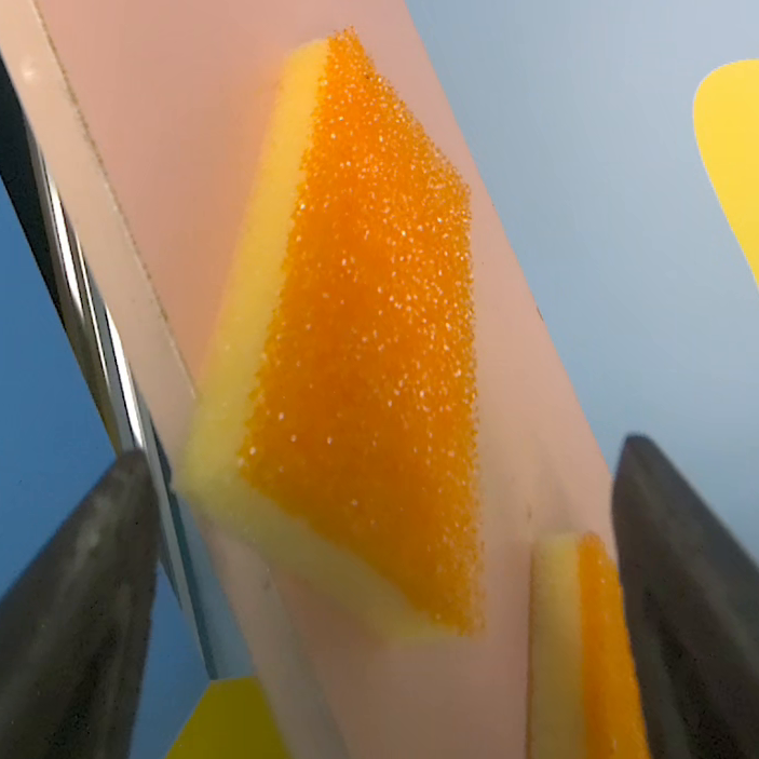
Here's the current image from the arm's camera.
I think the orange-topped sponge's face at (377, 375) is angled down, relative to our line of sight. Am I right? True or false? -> false
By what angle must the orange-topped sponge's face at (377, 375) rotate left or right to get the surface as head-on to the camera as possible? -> turn it left by 55 degrees
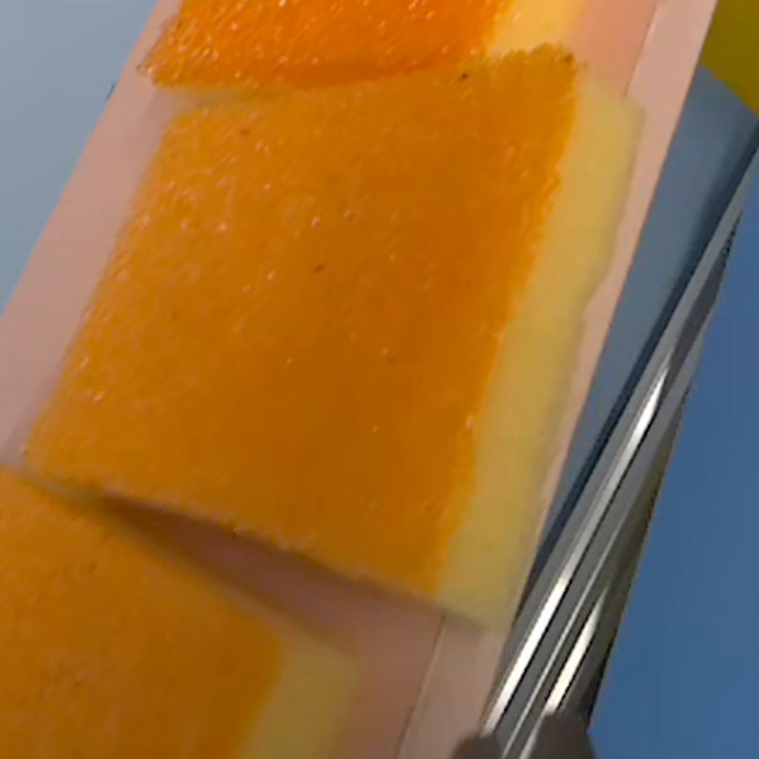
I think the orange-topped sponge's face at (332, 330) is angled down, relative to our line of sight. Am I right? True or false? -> false
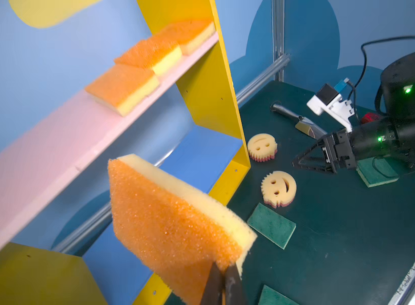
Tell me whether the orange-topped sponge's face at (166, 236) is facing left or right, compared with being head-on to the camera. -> left
